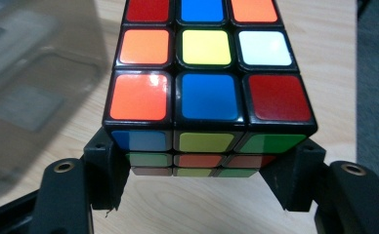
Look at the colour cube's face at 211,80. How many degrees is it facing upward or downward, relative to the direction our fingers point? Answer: Upward by 40°.
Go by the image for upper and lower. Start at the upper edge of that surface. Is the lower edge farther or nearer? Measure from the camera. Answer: Nearer.
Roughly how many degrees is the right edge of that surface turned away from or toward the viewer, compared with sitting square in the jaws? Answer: Toward the viewer by 1°.
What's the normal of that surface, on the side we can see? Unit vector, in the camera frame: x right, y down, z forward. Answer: (0.06, -0.39, -0.92)
